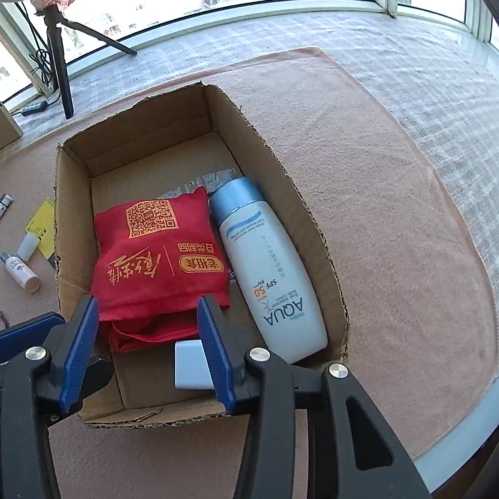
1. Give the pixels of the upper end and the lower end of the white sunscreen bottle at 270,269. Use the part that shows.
227,183 and 304,358
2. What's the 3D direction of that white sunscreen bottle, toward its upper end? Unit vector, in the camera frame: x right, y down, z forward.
(-0.39, -0.84, 0.38)
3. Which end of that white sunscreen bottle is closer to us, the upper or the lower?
the lower end
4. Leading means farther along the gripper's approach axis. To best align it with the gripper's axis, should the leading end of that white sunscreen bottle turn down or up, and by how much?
turn it down by 41 deg
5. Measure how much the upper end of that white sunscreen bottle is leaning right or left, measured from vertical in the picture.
left by 24 deg
